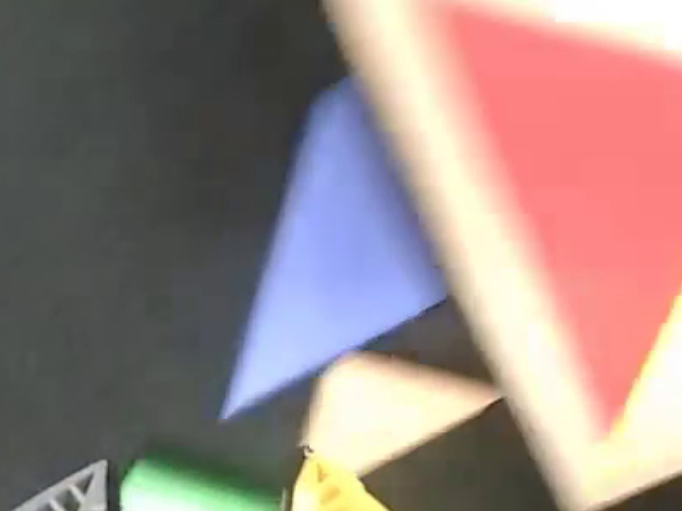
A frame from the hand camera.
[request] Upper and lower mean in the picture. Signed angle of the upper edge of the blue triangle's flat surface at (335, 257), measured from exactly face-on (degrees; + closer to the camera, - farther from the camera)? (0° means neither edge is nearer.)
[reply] 8
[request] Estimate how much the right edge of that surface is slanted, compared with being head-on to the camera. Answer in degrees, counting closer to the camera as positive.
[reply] -6
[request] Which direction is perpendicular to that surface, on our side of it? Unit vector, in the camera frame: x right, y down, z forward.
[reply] [0.11, 0.13, -0.98]
